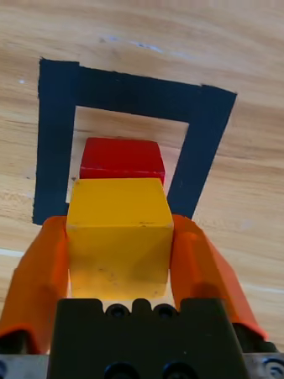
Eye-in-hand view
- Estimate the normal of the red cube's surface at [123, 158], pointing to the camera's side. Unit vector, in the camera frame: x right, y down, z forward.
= x=0.10, y=-0.86, z=-0.50
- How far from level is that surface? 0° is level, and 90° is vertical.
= 89 degrees
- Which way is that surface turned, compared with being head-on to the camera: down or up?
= up
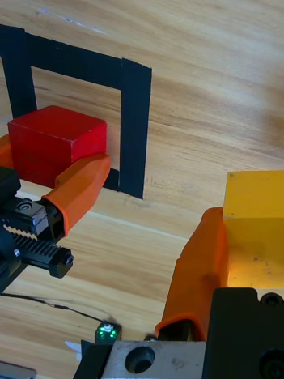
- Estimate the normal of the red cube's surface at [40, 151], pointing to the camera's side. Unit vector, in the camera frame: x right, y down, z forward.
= x=-0.41, y=0.50, z=-0.76
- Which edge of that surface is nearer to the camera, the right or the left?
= right
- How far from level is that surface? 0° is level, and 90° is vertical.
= 0 degrees
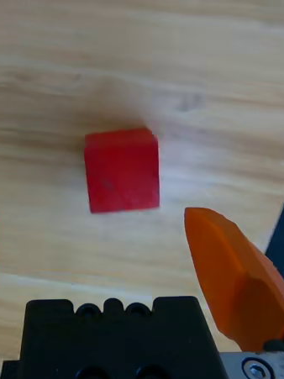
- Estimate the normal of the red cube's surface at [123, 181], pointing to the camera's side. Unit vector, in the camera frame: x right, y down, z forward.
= x=0.12, y=0.35, z=-0.93
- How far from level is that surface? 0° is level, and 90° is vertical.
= 1 degree
